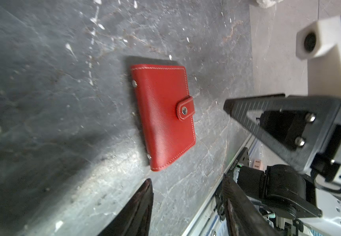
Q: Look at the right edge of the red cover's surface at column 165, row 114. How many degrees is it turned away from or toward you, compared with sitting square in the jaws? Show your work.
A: Normal (right, down, forward): [0.67, 0.06, -0.74]
Line between the fingertips: [0.99, 0.00, -0.13]
Result: 49 degrees away from me
